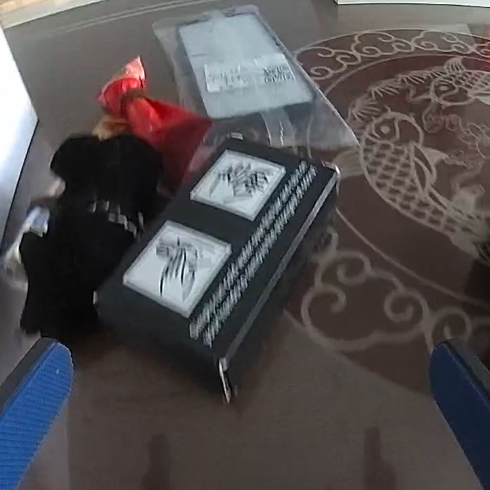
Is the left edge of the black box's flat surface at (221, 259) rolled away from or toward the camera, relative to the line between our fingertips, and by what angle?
away by 4°
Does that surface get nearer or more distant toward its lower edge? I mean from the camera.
nearer
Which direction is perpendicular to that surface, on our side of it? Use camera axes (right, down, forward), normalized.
x=-0.07, y=-0.58, z=-0.81
